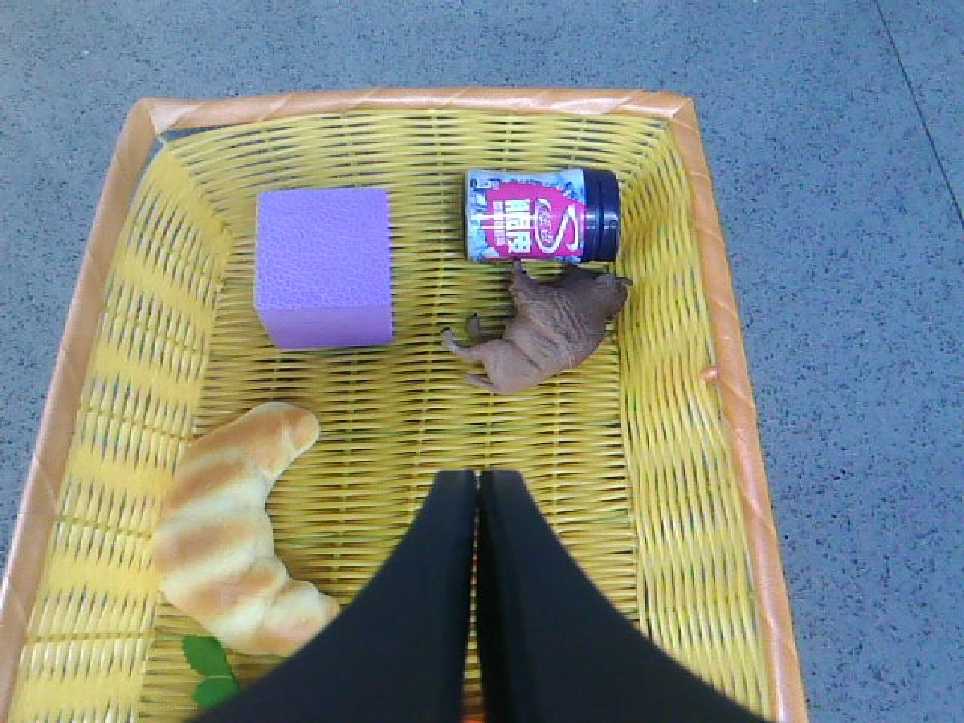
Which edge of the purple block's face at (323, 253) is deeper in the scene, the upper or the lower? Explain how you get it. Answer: Normal (right, down, forward): [0.07, -0.31, -0.95]
Result: upper
